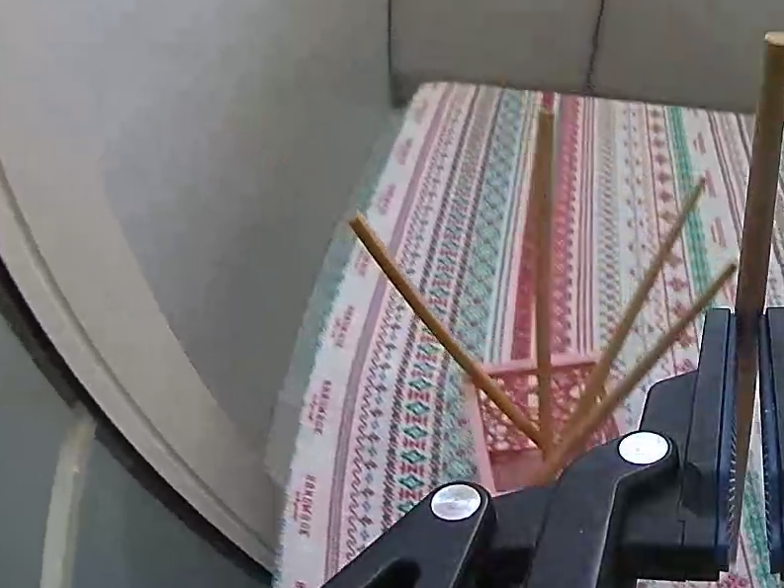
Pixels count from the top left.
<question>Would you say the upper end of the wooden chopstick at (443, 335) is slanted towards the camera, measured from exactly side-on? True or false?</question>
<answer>True.</answer>
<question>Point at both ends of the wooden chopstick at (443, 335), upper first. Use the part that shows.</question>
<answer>(352, 217) and (543, 444)</answer>
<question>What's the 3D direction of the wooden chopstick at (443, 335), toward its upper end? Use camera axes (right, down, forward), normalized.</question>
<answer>(-0.62, -0.75, -0.22)</answer>
